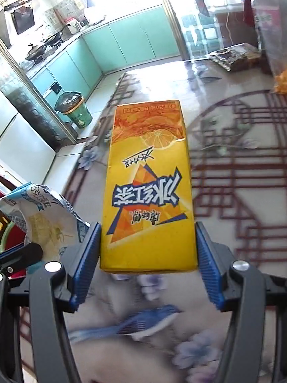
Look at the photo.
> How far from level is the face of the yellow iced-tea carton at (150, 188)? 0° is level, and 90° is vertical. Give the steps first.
Normal (right, down, forward): (-0.17, -0.43, -0.89)
Up: (-0.37, -0.49, -0.79)
Result: 13 degrees.
